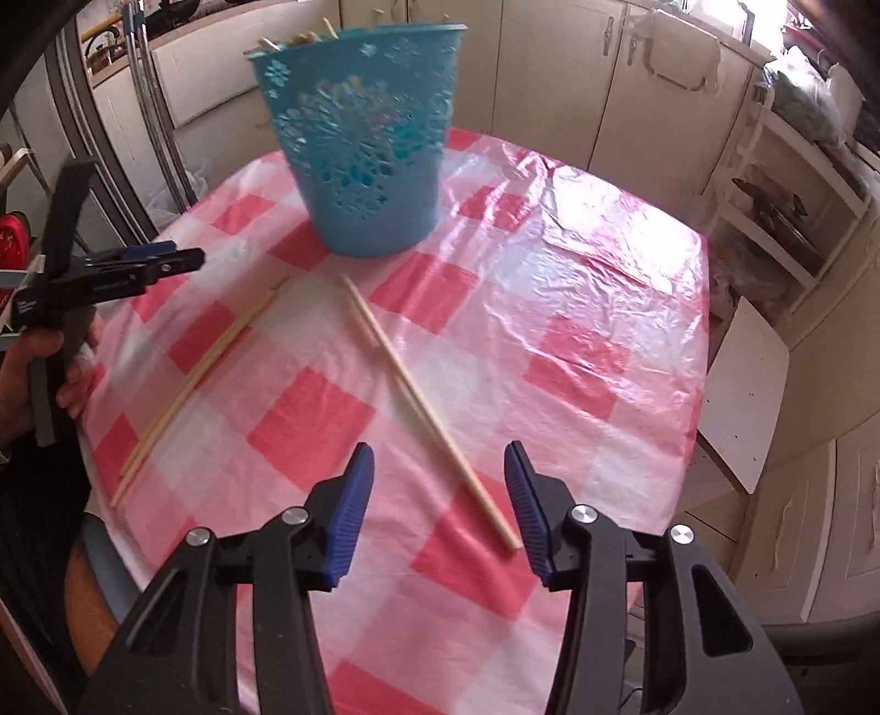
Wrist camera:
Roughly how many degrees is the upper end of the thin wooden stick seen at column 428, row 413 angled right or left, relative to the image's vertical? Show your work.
Ends: upper column 343, row 274; lower column 518, row 549
Result: Left by 33°.
